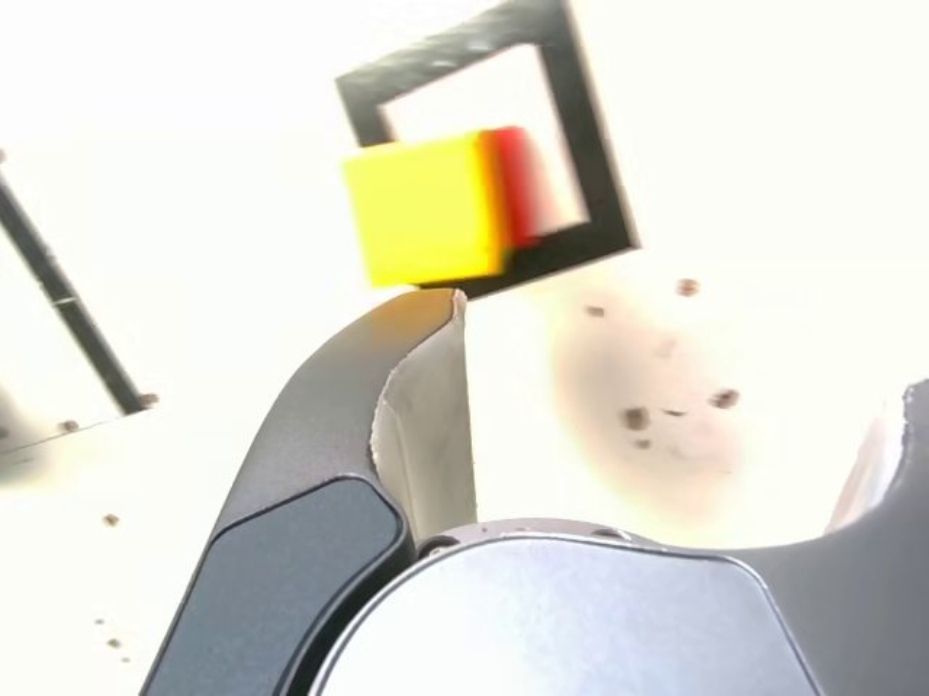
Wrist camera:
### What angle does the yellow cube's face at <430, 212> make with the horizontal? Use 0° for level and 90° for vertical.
5 deg

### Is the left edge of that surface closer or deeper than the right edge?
deeper

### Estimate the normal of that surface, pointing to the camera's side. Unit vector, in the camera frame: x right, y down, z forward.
[-0.23, 0.32, -0.92]

